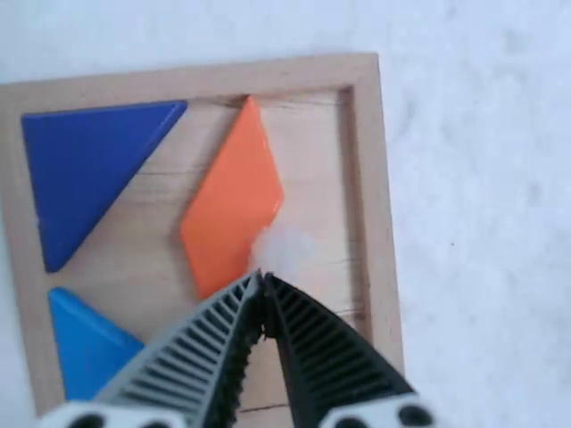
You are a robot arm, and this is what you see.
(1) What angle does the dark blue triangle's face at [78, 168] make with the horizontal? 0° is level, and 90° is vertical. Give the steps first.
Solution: Normal (right, down, forward): x=0.02, y=0.01, z=-1.00
Up: x=0.10, y=0.04, z=-0.99
Result: 5 deg
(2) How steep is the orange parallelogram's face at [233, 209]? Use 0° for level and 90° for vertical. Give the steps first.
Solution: Normal (right, down, forward): x=0.13, y=0.05, z=-0.99
Up: x=0.10, y=0.04, z=-0.99
Result: 2 deg
